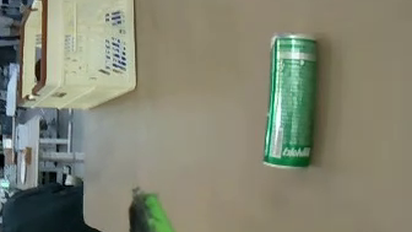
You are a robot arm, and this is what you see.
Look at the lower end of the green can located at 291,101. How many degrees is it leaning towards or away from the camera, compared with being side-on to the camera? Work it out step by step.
Ends: lower 283,167; upper 295,35
Axis, upper to lower (right, down, forward): (-0.10, 0.99, 0.06)
Result: Away by 1°
